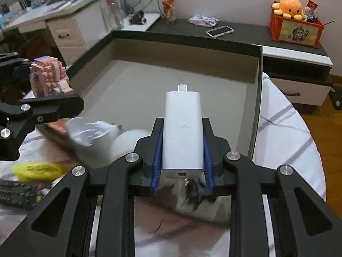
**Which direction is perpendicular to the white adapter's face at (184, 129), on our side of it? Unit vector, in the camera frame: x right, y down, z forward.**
(-0.11, -0.44, -0.89)

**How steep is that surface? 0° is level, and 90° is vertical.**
6°.

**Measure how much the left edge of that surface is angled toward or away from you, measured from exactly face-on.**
3° away.

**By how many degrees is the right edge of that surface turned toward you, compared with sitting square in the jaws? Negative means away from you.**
4

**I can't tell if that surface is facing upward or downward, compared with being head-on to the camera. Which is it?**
Up.

